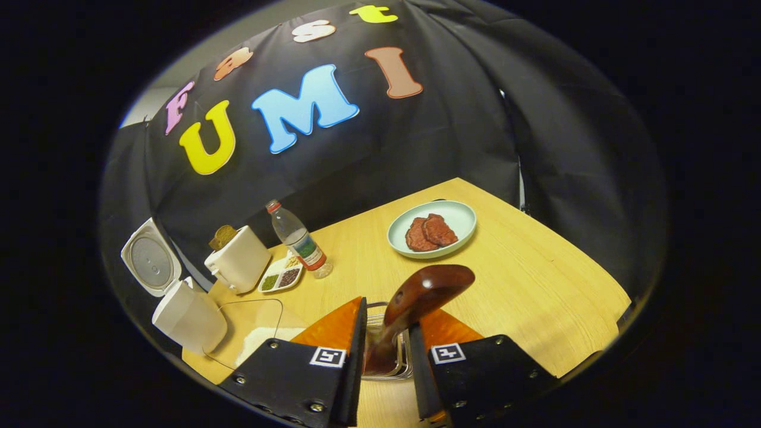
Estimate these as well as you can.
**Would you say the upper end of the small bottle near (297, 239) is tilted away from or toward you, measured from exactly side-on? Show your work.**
Ends: upper (270, 201); lower (328, 274)
Axis, lower to upper (right, down, forward): x=-0.45, y=-0.83, z=-0.31
Result: toward

